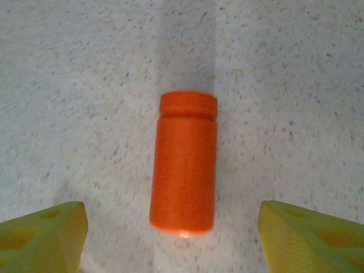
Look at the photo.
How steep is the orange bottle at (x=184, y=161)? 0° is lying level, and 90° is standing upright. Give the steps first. Ends: lower (x=178, y=236); upper (x=190, y=91)
Axis, upper to lower (right, down, forward): (-0.09, 0.99, -0.09)
Up: (-0.22, -0.11, -0.97)
Result: 0 degrees
